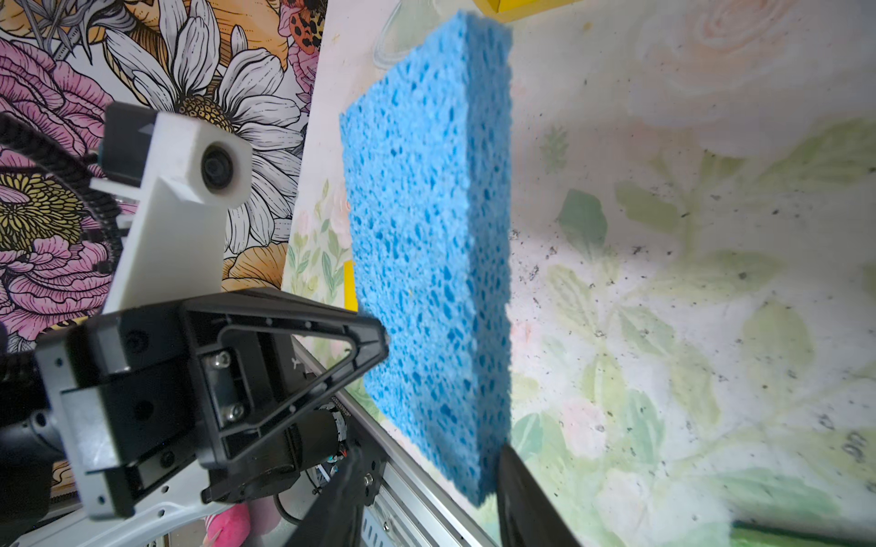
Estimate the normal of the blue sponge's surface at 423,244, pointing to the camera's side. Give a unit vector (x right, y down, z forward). x=-0.79, y=0.15, z=-0.60
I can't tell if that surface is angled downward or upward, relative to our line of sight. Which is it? down
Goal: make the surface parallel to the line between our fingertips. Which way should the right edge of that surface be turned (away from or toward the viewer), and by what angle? turn it 54 degrees away from the viewer
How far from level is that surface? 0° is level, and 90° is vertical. 18 degrees
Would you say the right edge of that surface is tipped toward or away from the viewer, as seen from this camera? toward
